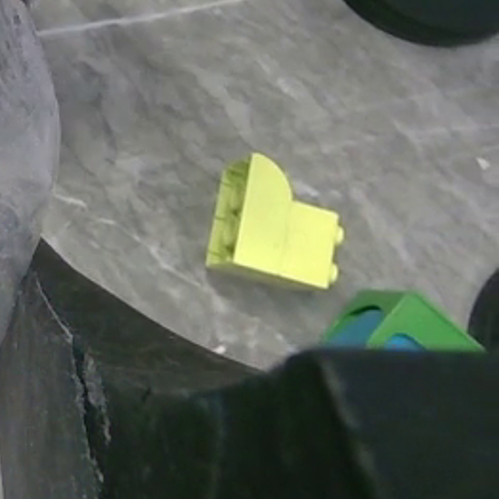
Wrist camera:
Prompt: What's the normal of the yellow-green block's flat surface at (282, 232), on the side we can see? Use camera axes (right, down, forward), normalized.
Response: (0.40, -0.11, -0.91)

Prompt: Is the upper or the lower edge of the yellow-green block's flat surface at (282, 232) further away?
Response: The upper edge

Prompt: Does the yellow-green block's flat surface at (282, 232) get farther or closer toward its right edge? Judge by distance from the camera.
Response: Farther

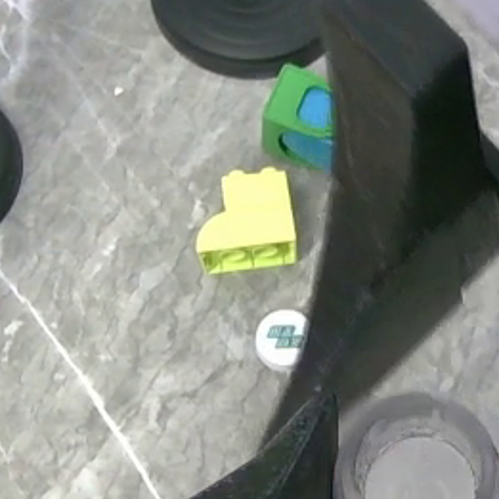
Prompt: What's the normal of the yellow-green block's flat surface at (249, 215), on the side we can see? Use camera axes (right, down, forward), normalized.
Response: (-0.08, -0.39, -0.92)

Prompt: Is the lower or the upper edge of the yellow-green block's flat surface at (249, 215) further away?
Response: The upper edge

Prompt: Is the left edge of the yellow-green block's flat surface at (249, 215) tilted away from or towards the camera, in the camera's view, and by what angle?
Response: Away from the camera by 5°

